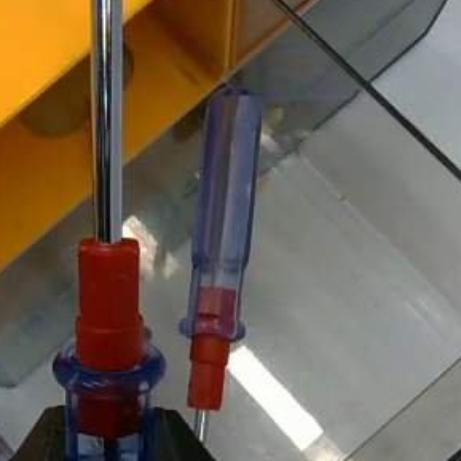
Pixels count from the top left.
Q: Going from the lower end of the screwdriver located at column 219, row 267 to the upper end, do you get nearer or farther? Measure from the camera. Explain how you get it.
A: Ends: upper column 237, row 85; lower column 200, row 440
Axis, lower to upper (right, down, forward): [0.09, -0.98, 0.19]
Result: Farther
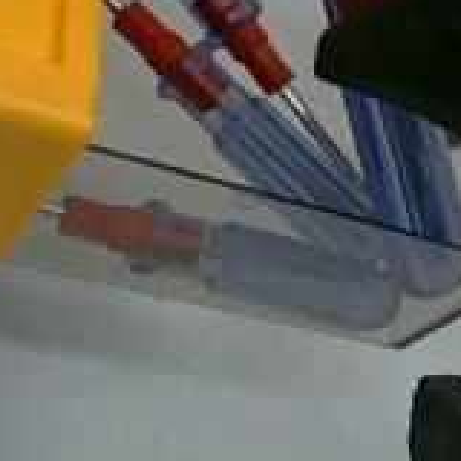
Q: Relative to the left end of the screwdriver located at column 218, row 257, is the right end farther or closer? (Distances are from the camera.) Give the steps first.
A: Ends: right column 399, row 308; left column 42, row 206
Axis, left to right (right, down, forward): [0.90, 0.27, 0.36]
Result: Farther
